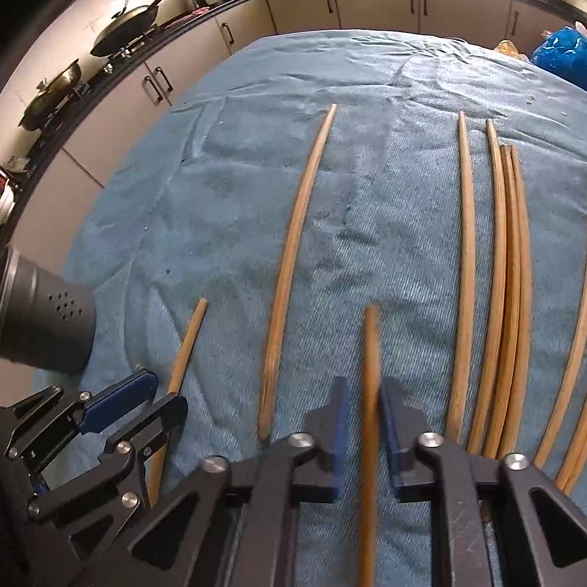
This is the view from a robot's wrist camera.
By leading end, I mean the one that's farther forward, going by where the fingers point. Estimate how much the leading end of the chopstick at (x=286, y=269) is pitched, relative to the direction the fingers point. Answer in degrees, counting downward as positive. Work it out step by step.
Ends: upper (x=331, y=103); lower (x=262, y=441)
Axis, lower to upper (right, down, forward): (0.16, -0.93, 0.32)
Fingers: (0.23, -0.19, 0.95)
Result: -59
